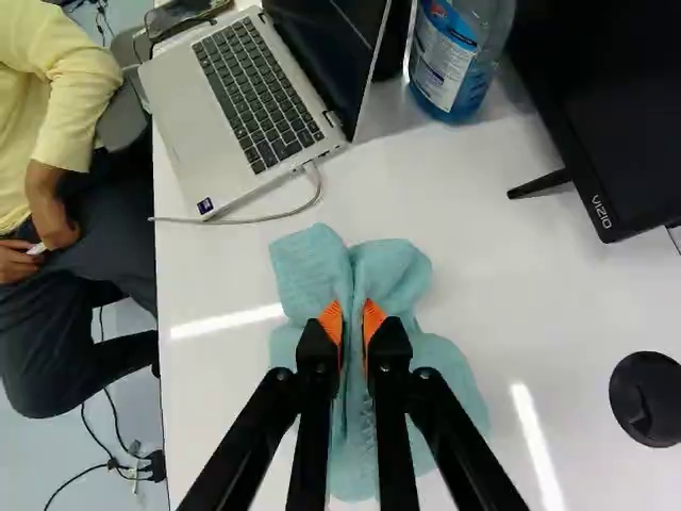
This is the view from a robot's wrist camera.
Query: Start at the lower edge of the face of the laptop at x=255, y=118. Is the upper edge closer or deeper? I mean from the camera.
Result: deeper
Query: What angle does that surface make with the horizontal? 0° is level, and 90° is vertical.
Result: 1 degree
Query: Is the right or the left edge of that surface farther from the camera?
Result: left
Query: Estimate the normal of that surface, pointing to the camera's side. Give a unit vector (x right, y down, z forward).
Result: x=-0.14, y=-0.27, z=-0.95
